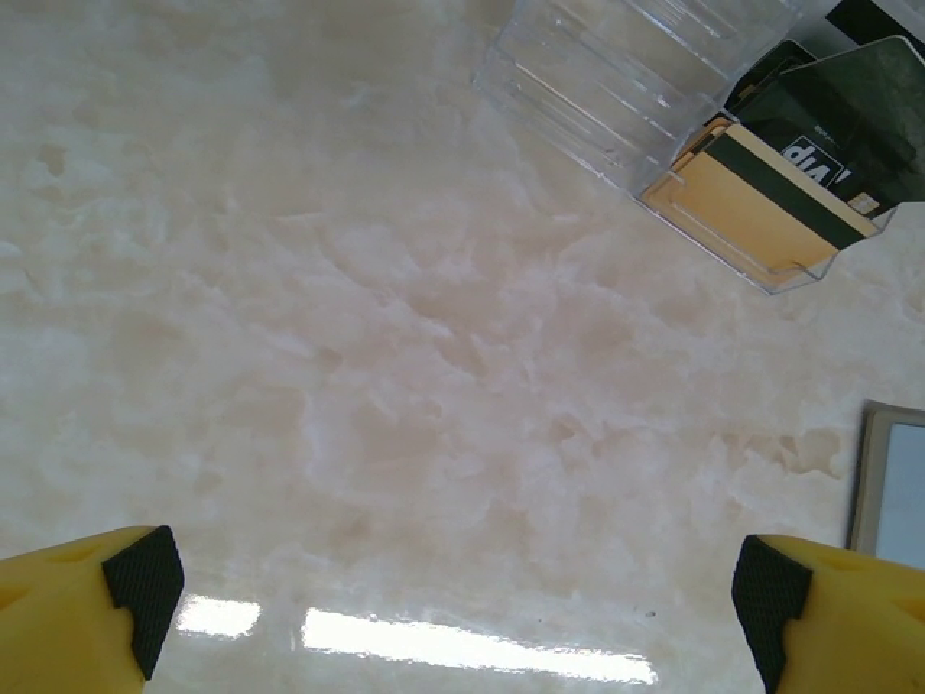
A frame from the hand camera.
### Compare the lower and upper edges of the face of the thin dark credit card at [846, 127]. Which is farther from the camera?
Lower.

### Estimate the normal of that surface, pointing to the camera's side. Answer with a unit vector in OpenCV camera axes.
(-0.29, 0.71, -0.64)

